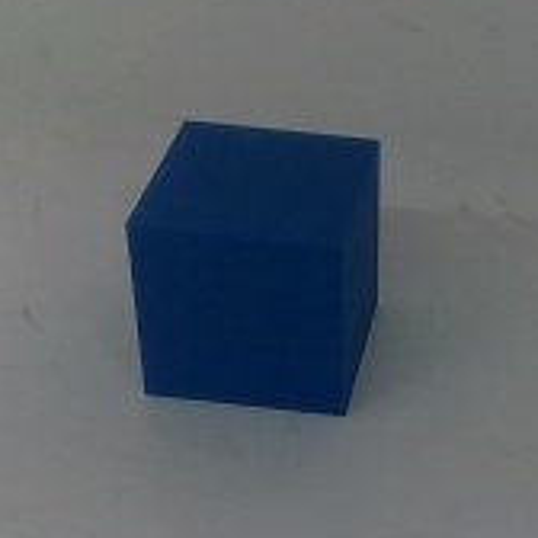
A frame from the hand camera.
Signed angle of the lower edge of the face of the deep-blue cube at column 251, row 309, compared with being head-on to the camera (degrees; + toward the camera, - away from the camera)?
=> -39
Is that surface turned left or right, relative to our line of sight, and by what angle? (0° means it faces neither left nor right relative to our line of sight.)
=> left by 14°
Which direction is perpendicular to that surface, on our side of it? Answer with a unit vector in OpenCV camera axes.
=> [-0.18, 0.60, -0.78]
